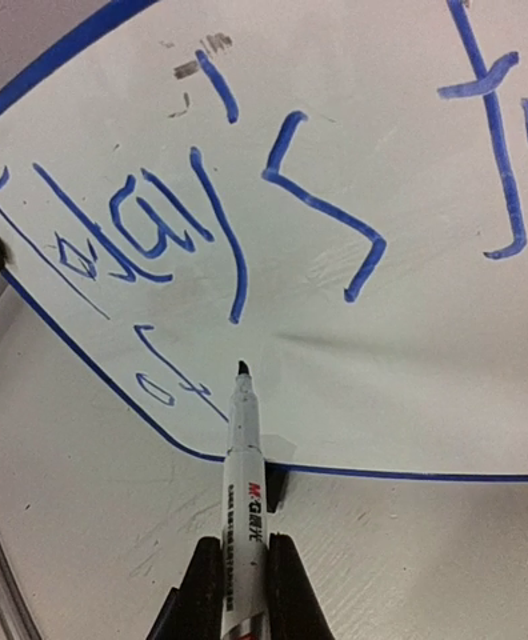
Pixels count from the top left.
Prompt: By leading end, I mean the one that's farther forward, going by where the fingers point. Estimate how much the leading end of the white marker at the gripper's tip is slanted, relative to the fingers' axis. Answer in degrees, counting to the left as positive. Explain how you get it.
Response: Ends: upper column 244, row 361; lower column 245, row 639
Axis, lower to upper (right, down, forward): [-0.04, -0.58, 0.81]
Fingers: [-0.03, -0.44, 0.90]
Result: 0

